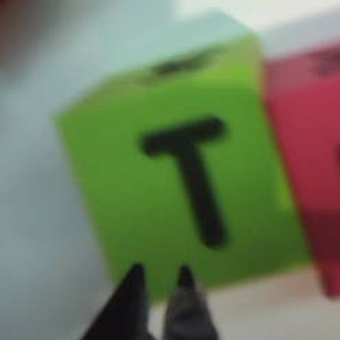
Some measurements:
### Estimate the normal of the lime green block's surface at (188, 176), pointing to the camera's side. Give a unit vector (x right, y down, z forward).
x=-0.19, y=0.30, z=-0.93

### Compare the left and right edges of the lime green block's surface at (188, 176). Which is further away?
The left edge

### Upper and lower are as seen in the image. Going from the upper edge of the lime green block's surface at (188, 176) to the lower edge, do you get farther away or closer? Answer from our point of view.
Farther away

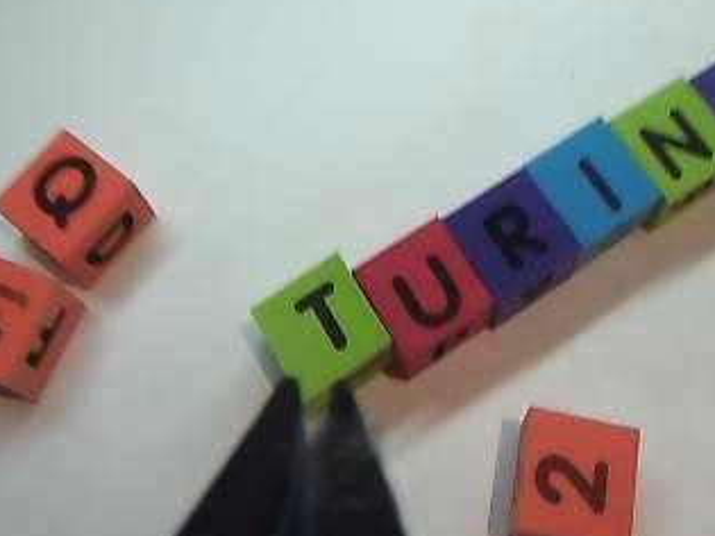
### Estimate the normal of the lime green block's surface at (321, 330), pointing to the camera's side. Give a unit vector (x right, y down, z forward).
x=-0.07, y=-0.25, z=-0.97

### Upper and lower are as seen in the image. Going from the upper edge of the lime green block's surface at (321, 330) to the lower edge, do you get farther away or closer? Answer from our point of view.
Closer

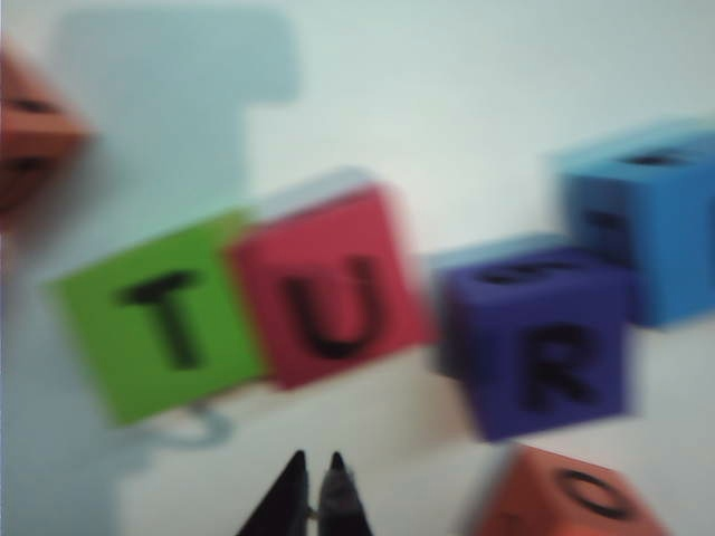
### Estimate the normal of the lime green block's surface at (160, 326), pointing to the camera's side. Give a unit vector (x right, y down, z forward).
x=0.01, y=0.20, z=-0.98

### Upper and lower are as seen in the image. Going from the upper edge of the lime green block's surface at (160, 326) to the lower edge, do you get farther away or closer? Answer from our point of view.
Farther away

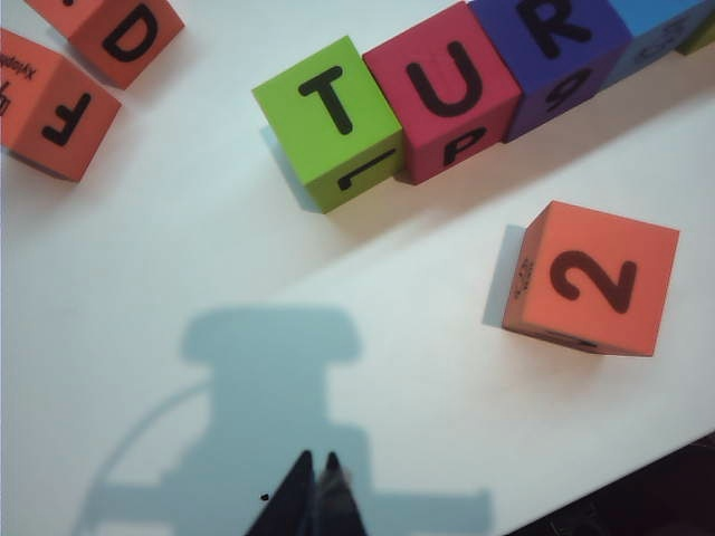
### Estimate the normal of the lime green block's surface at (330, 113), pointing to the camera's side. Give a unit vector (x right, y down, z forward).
x=-0.13, y=-0.15, z=-0.98

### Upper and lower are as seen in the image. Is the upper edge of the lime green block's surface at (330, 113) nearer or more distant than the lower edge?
More distant

